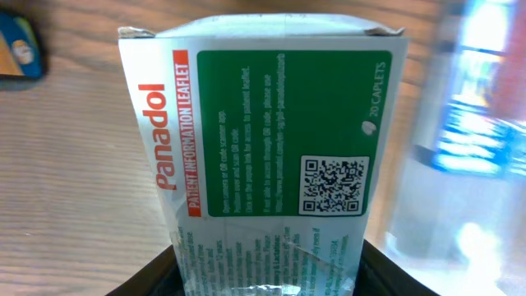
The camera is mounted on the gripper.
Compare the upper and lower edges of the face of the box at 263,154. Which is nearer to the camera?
Upper

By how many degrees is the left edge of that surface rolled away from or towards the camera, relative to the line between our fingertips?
3 deg away

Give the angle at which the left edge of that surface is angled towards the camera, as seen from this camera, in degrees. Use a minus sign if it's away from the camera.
-4

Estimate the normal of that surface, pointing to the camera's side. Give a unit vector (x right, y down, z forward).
x=-0.06, y=0.37, z=-0.93

